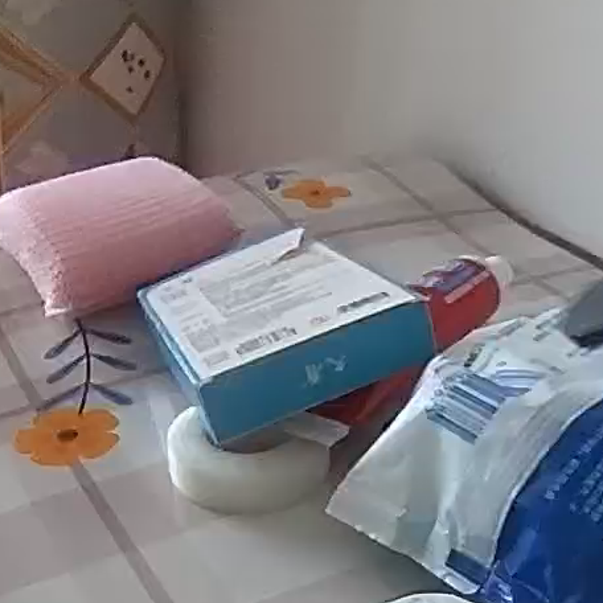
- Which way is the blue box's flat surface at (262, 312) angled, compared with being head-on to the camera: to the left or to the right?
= left
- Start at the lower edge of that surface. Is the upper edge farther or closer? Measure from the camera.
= farther
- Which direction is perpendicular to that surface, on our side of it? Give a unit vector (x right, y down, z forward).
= x=-0.23, y=-0.91, z=-0.34
